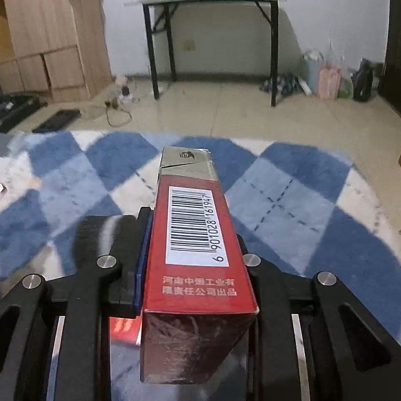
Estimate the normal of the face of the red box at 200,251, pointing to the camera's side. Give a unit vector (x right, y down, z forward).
(0.10, -0.85, -0.52)

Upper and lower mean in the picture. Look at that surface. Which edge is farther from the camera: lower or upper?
upper

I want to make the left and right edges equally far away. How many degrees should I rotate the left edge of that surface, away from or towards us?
turn it 9 degrees away from us

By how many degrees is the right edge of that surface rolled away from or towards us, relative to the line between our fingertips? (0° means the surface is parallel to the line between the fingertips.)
3 degrees away

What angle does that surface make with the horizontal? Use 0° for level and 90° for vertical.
19 degrees

